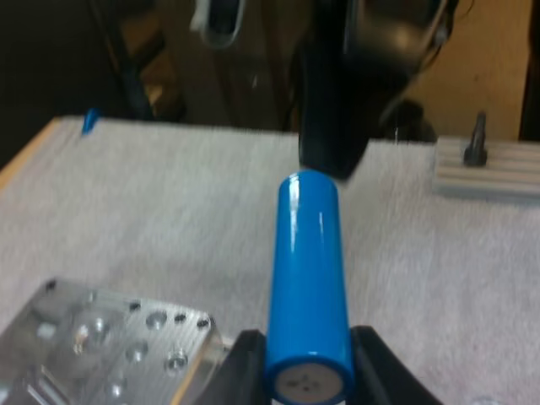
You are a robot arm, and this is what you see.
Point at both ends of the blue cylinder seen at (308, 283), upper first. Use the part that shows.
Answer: (308, 171) and (308, 404)
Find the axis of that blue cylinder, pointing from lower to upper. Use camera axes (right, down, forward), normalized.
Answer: [0.06, -0.63, 0.77]
